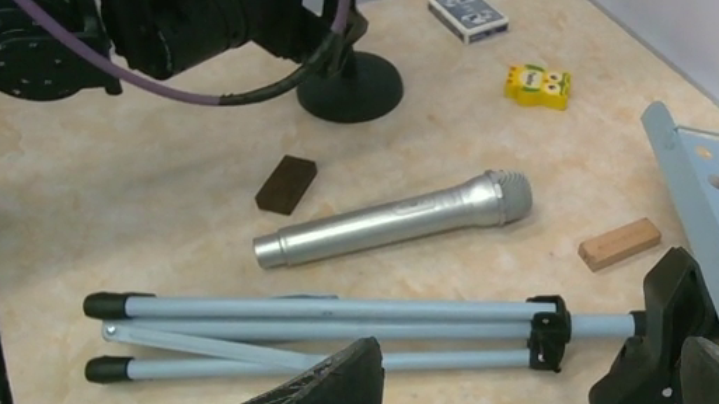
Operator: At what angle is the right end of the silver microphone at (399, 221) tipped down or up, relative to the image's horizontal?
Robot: 14 degrees up.
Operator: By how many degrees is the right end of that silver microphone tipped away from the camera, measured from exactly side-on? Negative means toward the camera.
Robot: 3
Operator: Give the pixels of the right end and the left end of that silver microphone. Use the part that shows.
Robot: (530, 189) and (255, 256)
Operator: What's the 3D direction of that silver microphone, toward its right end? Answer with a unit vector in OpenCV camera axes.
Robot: (0.97, -0.24, -0.01)
